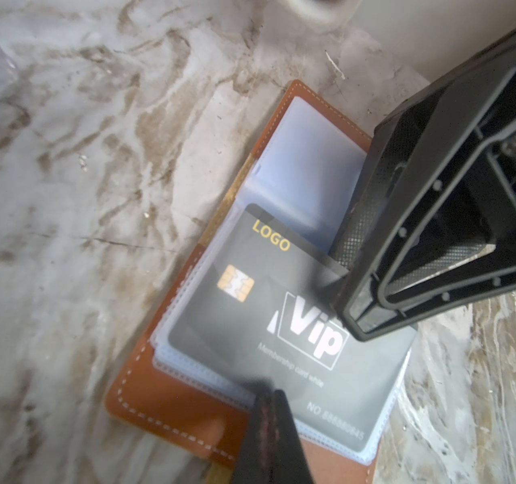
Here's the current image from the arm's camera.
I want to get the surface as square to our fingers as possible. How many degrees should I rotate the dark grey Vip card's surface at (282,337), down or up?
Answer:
Turn it down by 30 degrees.
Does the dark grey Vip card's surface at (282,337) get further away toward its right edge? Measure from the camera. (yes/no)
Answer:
Yes.
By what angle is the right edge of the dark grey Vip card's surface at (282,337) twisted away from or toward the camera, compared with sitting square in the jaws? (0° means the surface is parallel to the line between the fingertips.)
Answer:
Away by 14 degrees.
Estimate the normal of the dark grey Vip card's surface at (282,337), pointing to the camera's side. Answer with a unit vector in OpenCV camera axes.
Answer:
x=0.20, y=-0.11, z=-0.97
